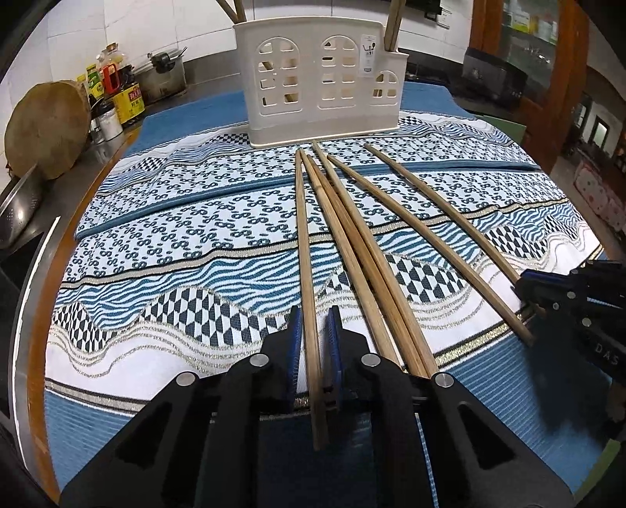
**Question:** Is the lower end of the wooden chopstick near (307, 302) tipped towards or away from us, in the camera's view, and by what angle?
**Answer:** 38° towards

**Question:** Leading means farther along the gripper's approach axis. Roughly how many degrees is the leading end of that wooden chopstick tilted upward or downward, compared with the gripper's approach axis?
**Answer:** 38° up

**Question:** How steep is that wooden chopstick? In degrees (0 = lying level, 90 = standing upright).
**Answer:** 0°

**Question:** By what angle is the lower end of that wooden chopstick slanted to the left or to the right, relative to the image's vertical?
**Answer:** 5° right

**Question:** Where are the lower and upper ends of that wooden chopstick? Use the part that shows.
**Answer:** (321, 450) and (297, 151)

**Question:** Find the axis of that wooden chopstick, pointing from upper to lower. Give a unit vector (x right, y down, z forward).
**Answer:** [0.08, 0.81, -0.59]

